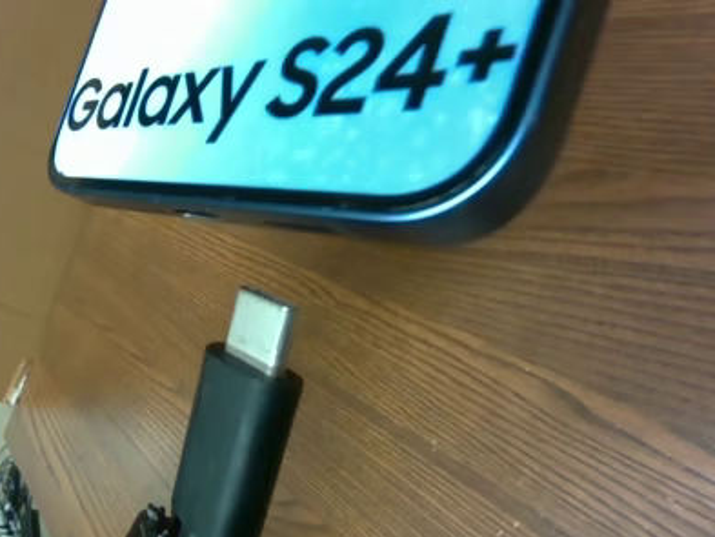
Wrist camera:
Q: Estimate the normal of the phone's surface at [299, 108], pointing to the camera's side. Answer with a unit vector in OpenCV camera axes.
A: x=-0.50, y=-0.29, z=-0.81
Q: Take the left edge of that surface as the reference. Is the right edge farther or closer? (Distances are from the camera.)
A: Closer
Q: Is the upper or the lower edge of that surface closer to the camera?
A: Lower
